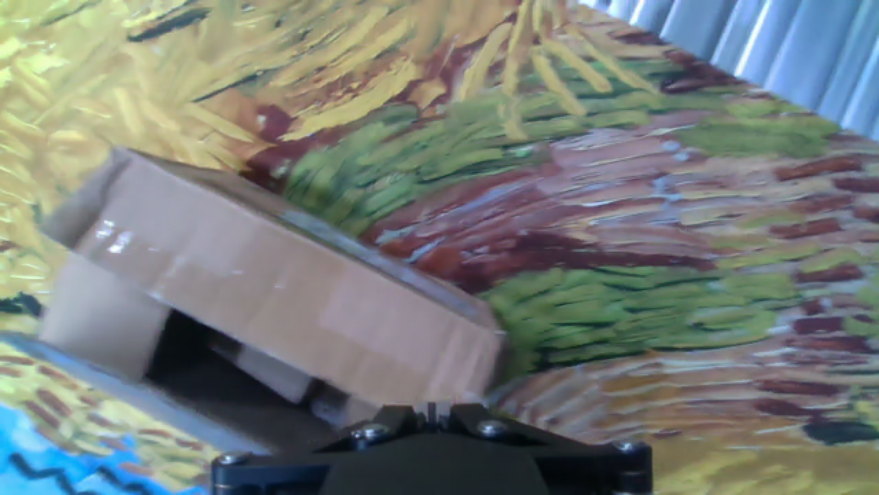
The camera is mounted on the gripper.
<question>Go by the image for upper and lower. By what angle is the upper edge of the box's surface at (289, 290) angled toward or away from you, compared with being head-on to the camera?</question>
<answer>27 degrees away.</answer>
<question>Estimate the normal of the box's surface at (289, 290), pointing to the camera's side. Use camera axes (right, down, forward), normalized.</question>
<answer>[0.21, -0.51, -0.83]</answer>
